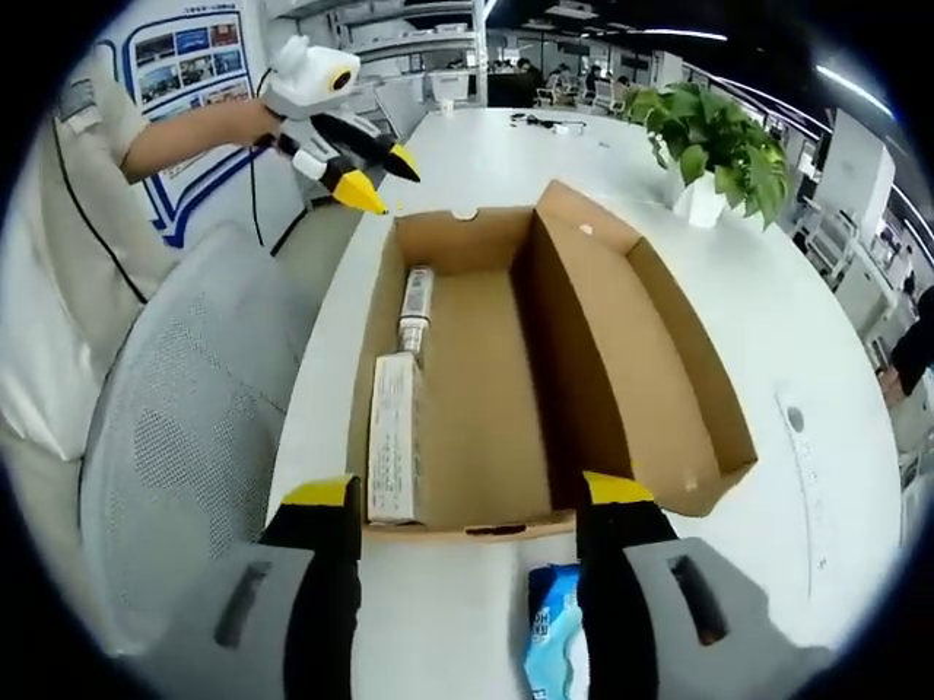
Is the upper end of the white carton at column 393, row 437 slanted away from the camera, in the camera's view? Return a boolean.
True

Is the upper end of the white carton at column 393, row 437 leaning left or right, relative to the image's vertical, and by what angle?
Right by 2 degrees

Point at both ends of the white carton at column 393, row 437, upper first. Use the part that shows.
column 398, row 352 and column 392, row 522

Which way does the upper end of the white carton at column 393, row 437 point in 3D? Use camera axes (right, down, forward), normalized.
[-0.07, -0.79, 0.61]

